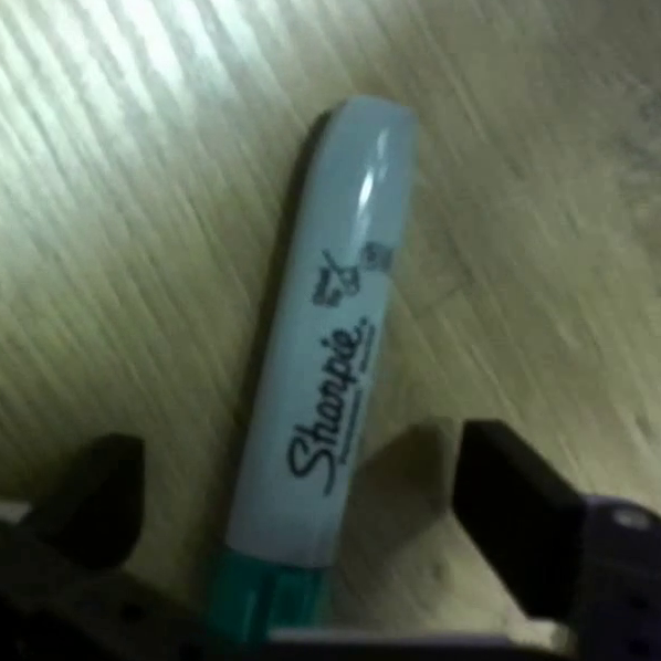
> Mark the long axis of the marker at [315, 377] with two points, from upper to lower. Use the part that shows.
[379, 98] and [253, 644]
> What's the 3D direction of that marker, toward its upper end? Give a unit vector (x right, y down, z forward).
[0.21, -0.98, 0.05]
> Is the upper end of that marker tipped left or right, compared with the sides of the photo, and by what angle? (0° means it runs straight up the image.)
right by 13 deg
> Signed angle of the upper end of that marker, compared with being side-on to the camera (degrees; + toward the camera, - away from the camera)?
0
